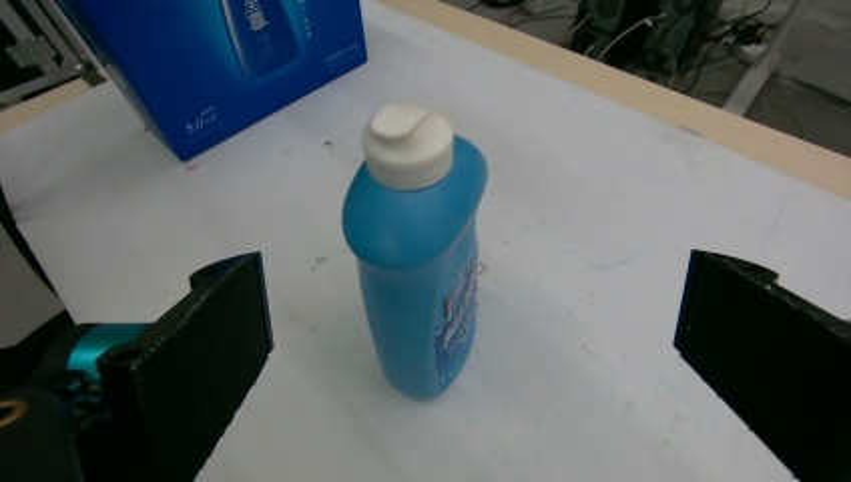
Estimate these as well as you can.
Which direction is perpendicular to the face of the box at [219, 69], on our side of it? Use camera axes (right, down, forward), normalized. (0.71, 0.55, -0.45)
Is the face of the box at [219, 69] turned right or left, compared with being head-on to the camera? right
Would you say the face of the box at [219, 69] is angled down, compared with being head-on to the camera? yep
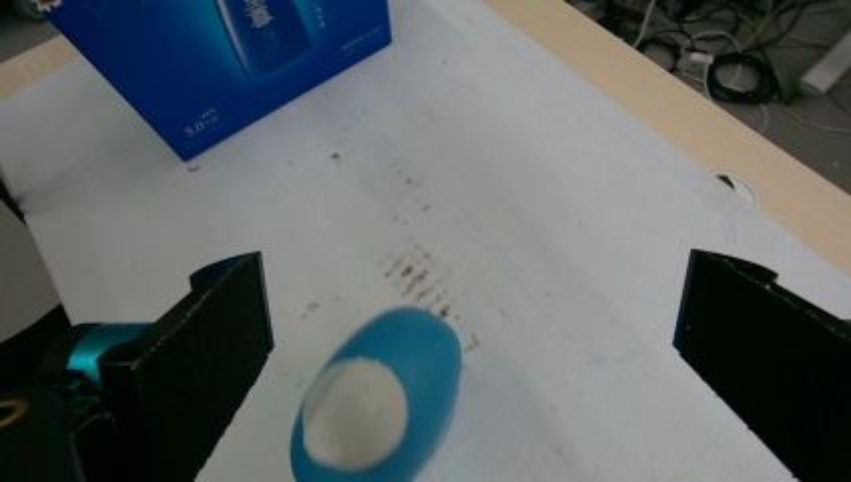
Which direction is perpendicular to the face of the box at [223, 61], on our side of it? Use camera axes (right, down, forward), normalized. (0.61, 0.71, -0.35)
